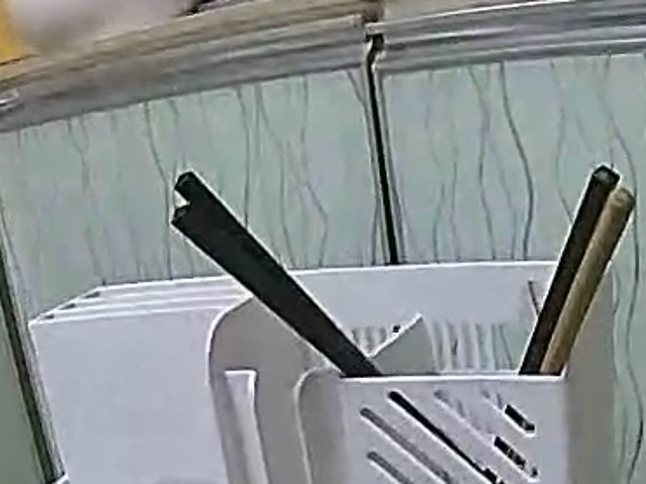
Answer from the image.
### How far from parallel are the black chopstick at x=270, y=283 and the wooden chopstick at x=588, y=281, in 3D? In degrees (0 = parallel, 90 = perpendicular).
48 degrees

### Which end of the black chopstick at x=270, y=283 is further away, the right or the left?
The right end

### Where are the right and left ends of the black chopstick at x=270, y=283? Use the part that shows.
x=371, y=381 and x=169, y=186

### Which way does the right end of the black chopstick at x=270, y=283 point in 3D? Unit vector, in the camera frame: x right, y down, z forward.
[0.65, 0.67, 0.35]

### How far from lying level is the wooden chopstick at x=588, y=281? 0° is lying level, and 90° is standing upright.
53 degrees

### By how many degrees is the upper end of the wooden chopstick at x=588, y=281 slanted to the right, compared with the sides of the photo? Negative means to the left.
22

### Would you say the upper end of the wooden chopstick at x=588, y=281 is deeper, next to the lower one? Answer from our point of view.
No

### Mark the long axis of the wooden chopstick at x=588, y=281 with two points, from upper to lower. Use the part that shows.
x=626, y=187 and x=549, y=375

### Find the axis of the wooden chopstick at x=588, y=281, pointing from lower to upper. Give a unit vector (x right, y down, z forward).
[0.08, -0.70, -0.71]

